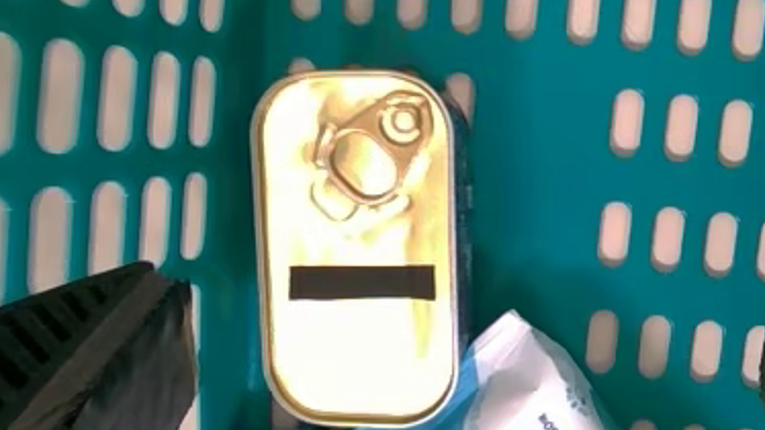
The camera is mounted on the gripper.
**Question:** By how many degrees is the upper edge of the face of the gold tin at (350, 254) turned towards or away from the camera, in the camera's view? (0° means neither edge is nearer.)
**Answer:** towards the camera by 11°

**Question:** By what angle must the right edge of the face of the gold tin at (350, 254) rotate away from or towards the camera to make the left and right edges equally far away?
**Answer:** turn it away from the camera by 14°

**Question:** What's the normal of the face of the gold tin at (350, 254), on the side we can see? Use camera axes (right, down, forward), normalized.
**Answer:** x=-0.21, y=0.13, z=-0.97

